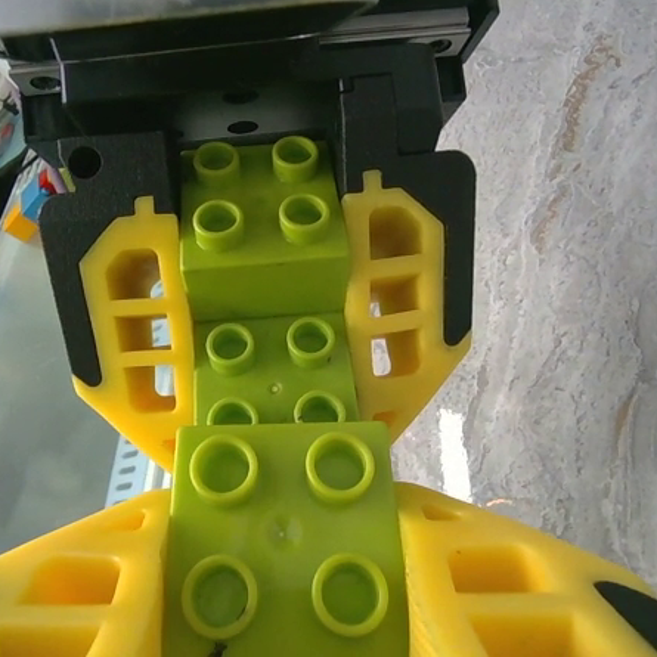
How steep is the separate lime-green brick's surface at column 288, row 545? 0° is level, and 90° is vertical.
38°
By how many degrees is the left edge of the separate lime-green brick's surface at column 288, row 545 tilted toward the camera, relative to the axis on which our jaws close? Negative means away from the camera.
-2
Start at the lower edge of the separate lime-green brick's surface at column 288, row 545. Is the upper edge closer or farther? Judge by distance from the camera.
farther
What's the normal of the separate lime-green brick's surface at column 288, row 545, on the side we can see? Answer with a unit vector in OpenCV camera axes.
(0.03, -0.54, -0.84)
